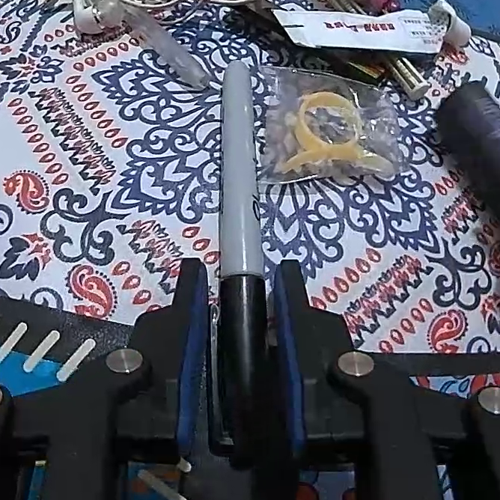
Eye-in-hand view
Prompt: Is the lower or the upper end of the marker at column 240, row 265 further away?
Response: Upper.

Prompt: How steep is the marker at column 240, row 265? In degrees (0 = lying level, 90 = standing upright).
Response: 3°.

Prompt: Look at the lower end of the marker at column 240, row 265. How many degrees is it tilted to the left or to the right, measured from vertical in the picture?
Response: 1° right.

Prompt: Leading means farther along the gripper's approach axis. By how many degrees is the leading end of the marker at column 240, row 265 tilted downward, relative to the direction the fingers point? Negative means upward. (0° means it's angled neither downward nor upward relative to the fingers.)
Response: -37

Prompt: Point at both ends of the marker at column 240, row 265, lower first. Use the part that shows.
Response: column 245, row 467 and column 236, row 61

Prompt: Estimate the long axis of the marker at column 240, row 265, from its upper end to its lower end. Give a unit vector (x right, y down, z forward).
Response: x=0.03, y=0.90, z=-0.44

